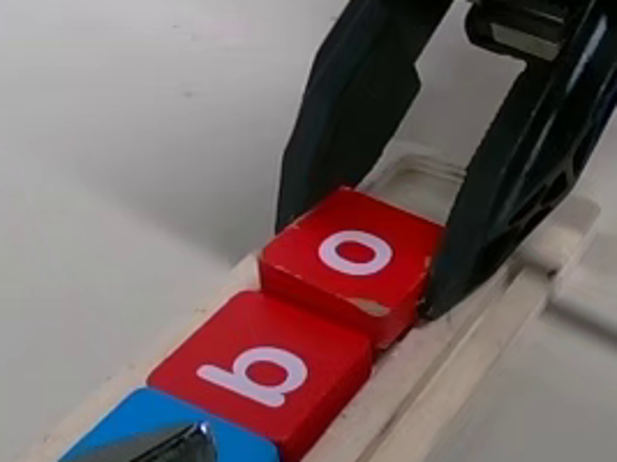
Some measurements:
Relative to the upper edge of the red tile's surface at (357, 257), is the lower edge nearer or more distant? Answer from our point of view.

Nearer

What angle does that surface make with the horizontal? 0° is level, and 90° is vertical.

5°

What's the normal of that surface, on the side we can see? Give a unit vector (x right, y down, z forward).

(-0.02, -0.78, -0.63)

